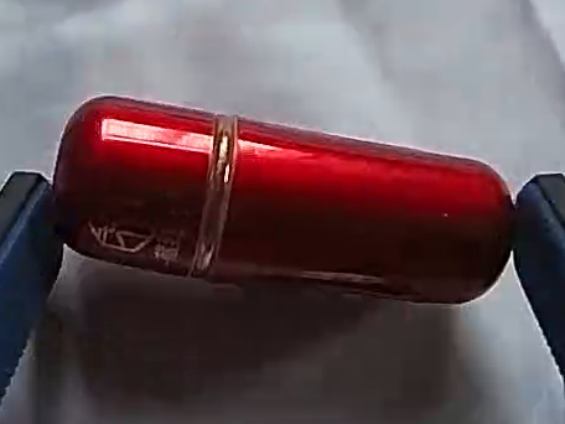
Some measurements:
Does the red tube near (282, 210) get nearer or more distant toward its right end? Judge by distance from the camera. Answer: More distant.
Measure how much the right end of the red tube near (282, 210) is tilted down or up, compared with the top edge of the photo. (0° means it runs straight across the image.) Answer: Down by 8 deg.
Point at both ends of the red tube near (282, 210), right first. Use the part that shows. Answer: (511, 235) and (55, 170)
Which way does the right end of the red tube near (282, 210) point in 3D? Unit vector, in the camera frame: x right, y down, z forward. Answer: x=0.97, y=0.14, z=0.22
